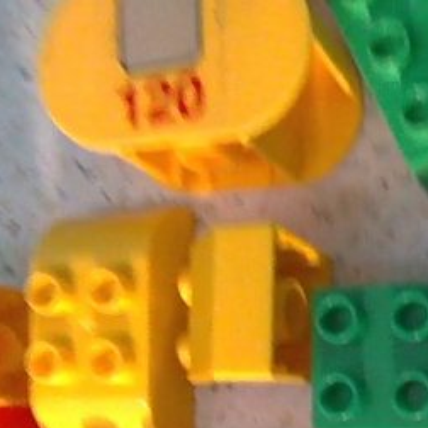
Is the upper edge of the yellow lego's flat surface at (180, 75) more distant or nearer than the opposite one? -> more distant
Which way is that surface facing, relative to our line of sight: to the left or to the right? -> left
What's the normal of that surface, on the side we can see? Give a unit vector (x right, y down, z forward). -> [-0.51, -0.25, -0.82]
